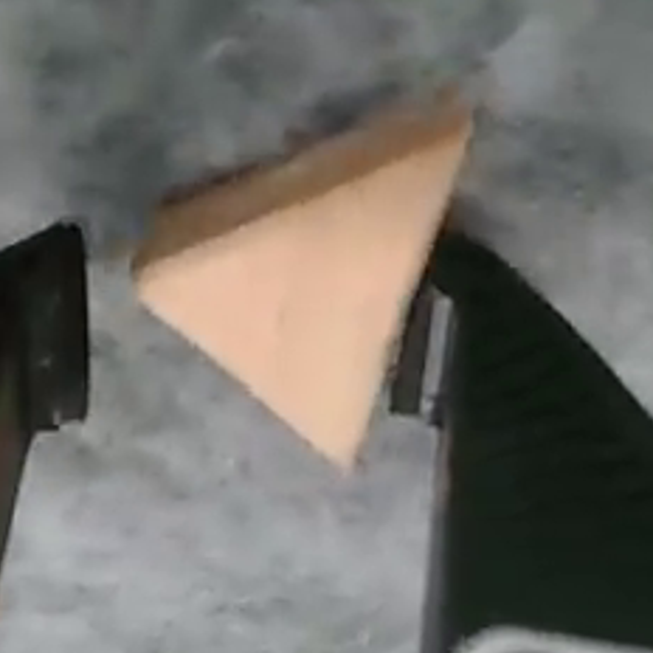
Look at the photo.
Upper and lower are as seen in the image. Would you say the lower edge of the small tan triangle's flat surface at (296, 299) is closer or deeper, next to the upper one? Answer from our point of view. Deeper.
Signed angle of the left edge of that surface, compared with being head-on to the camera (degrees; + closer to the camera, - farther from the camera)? 2
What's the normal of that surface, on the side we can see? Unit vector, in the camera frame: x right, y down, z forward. [0.04, 0.69, -0.73]
